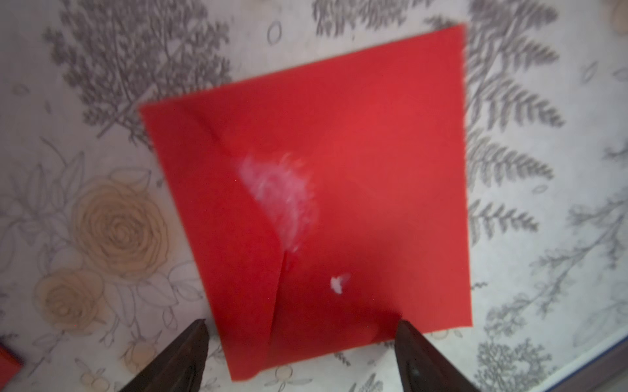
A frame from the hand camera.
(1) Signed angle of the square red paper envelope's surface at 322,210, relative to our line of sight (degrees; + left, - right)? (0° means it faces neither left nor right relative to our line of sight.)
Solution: -4
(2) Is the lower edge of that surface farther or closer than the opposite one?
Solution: Farther.
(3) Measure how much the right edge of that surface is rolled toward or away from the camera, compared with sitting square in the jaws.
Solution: 0 degrees.
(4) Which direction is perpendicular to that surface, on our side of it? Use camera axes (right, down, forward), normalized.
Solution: x=0.04, y=0.20, z=-0.98
